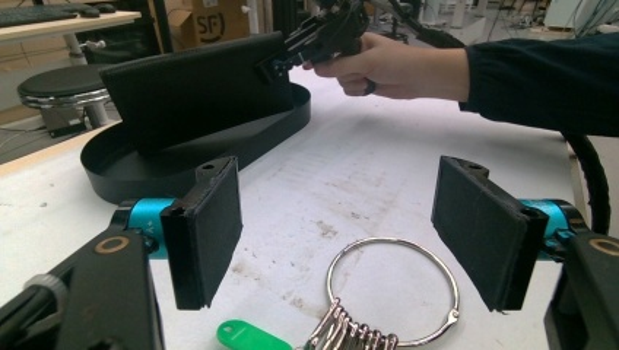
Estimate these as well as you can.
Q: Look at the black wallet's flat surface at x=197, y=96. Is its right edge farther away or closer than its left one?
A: Farther away.
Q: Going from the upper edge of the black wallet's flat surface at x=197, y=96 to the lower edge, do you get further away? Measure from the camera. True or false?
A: True.
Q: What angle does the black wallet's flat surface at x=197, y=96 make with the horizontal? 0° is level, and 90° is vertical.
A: 88 deg.
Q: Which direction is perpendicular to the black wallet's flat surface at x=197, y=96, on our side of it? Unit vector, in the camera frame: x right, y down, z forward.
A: [0.43, 0.54, -0.73]
